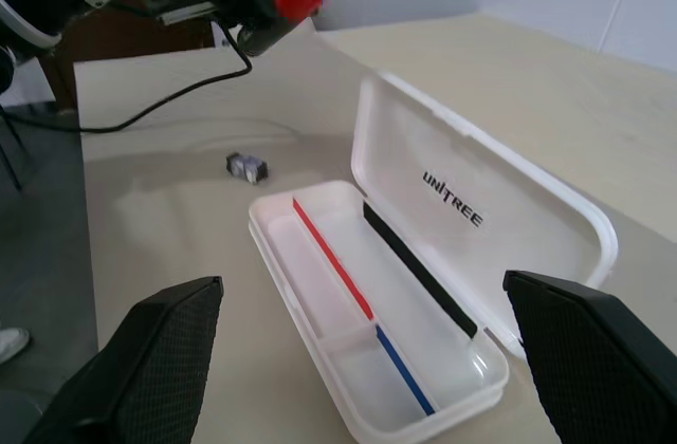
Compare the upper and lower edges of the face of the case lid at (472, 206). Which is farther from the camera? lower
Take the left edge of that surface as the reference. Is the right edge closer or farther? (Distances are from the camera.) closer
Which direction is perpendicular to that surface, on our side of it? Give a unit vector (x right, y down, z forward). (-0.90, 0.20, -0.39)
